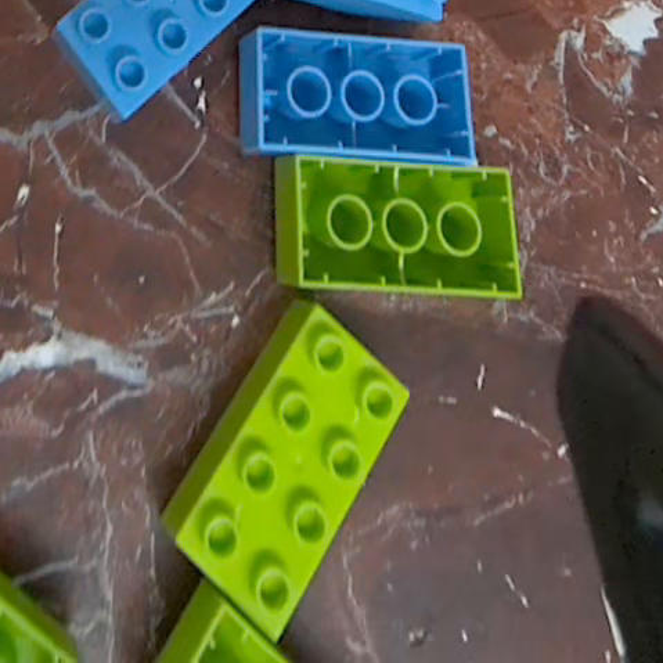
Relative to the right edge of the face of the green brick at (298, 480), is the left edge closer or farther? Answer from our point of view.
Closer
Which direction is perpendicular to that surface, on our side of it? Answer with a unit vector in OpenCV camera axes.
(0.36, 0.06, -0.93)
